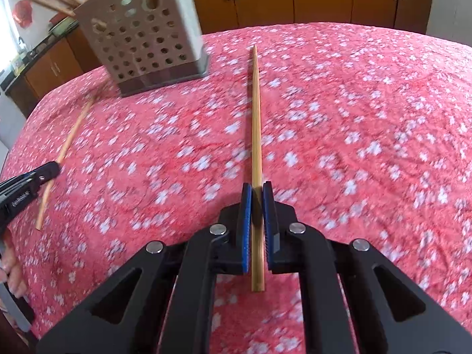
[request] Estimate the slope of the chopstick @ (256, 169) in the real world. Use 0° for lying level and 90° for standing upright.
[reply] 2 deg
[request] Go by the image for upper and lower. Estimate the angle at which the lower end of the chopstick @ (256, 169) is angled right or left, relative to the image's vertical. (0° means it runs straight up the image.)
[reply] Right by 1 deg
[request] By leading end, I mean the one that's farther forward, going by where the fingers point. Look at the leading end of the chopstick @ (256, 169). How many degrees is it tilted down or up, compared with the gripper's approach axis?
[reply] Up by 34 deg
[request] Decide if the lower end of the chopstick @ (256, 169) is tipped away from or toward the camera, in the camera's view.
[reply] Toward
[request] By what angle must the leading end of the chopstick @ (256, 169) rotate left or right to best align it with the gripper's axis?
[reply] Turn it right by 1 deg
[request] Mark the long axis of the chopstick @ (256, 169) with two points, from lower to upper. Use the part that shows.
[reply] (258, 291) and (255, 45)
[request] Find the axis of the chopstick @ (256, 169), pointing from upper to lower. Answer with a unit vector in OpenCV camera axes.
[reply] (-0.05, 0.86, -0.50)
